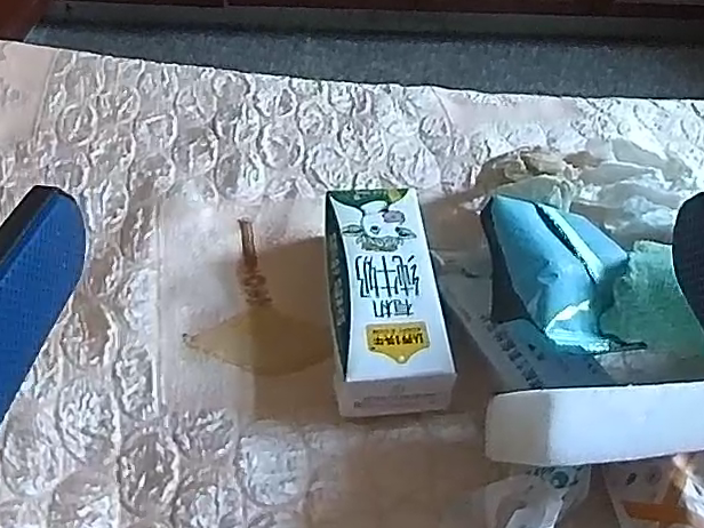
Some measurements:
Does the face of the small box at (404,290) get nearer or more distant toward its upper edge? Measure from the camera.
more distant
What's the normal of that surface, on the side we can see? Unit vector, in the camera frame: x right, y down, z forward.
x=0.07, y=-0.65, z=-0.75
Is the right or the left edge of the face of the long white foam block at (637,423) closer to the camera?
left
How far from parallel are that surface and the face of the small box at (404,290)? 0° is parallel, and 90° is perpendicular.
32 deg
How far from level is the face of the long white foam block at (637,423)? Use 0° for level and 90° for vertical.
31 deg
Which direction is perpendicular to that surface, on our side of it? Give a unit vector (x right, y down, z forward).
x=0.18, y=-0.16, z=-0.97
